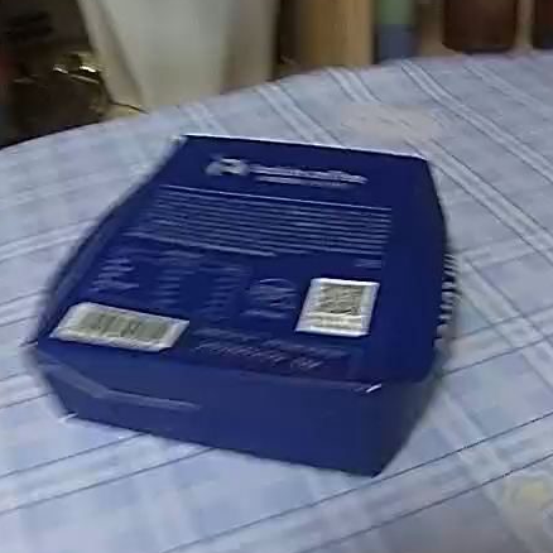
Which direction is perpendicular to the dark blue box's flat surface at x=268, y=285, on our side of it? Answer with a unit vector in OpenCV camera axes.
x=-0.01, y=-0.79, z=-0.61
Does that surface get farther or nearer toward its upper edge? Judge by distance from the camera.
Farther
